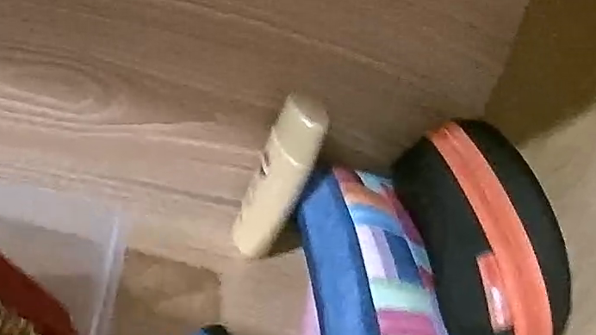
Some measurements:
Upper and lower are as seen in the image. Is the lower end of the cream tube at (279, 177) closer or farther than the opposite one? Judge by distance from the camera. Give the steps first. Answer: Ends: lower (244, 255); upper (311, 97)
Axis, upper to lower (right, down, forward): [-0.37, 0.80, 0.48]
Result: farther
